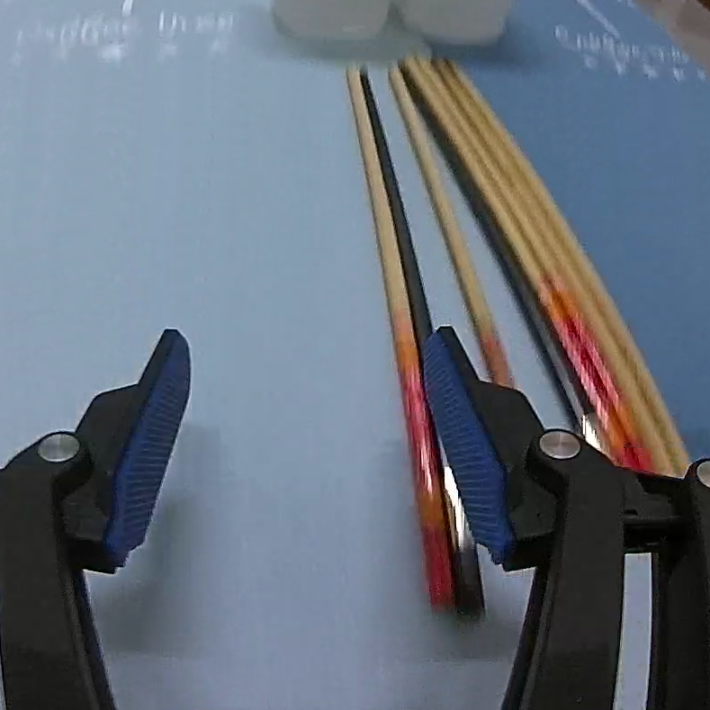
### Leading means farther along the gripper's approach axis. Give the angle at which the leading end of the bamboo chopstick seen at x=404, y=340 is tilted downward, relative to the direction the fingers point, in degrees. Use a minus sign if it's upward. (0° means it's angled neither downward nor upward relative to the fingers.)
-29

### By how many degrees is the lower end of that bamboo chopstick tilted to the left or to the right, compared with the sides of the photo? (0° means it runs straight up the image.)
10 degrees right.

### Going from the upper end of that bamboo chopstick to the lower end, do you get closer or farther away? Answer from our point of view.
Closer.

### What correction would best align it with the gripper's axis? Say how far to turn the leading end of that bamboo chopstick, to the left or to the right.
Turn it 3 degrees right.

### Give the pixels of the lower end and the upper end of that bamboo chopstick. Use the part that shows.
x=444, y=609 and x=350, y=69

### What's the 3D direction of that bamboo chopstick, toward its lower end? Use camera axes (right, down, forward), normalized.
[0.10, 0.88, -0.47]

